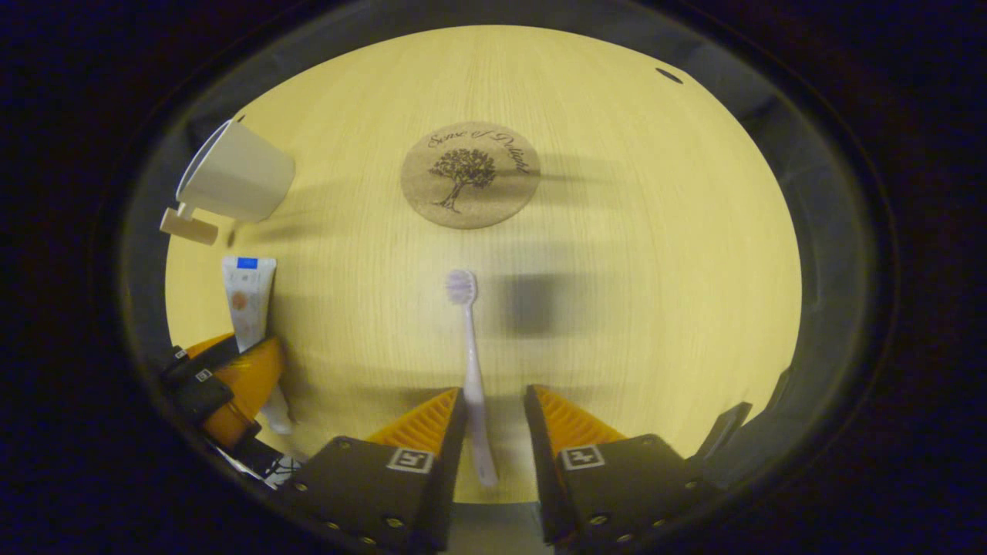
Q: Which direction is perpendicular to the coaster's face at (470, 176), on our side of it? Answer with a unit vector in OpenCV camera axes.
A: (0.00, -0.07, -1.00)
